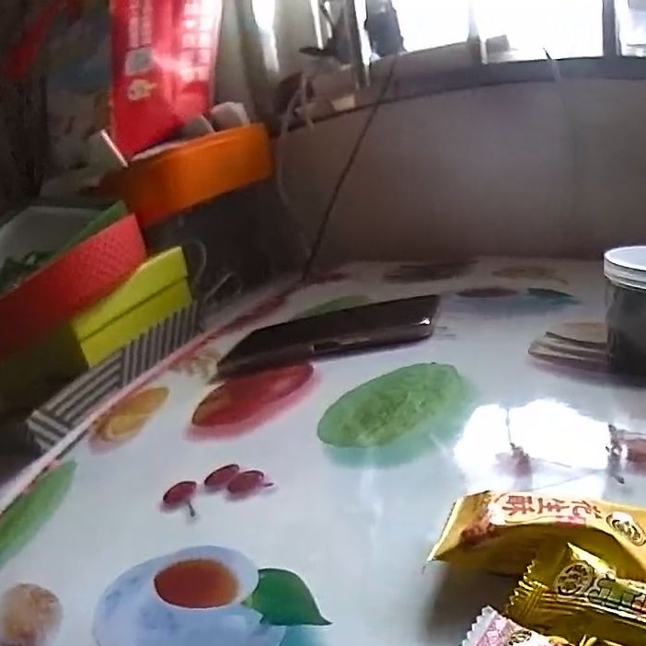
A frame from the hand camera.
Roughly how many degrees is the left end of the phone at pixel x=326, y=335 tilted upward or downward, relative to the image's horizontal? 13 degrees downward
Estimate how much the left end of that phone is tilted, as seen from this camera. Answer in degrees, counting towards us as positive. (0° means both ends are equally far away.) -18
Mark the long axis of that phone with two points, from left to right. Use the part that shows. x=213, y=365 and x=442, y=314
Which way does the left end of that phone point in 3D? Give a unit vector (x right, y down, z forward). (-0.94, 0.19, 0.30)
